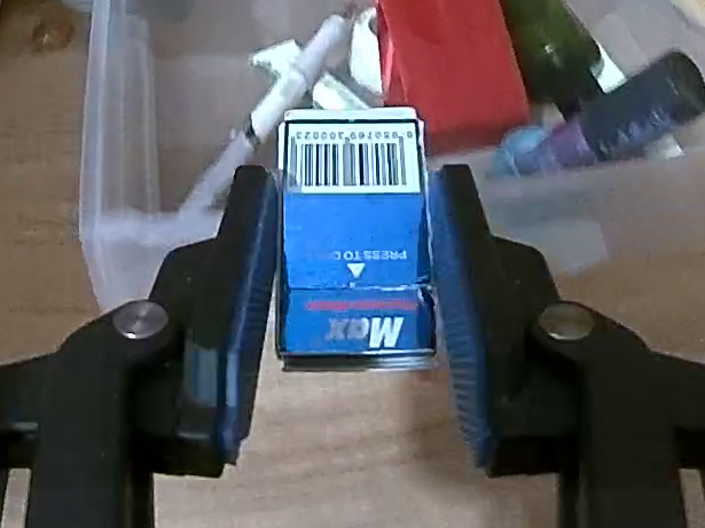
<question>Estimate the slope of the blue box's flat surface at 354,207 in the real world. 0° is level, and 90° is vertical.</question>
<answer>12 deg</answer>
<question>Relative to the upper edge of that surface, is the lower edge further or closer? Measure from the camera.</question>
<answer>Closer</answer>
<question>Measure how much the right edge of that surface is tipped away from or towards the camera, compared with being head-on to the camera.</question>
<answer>2 deg away from the camera</answer>
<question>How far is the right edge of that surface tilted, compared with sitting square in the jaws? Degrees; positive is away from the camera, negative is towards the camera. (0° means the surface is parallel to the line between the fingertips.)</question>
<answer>1</answer>
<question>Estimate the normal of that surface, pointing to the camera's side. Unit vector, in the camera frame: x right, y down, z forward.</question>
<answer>x=0.03, y=-0.39, z=-0.92</answer>
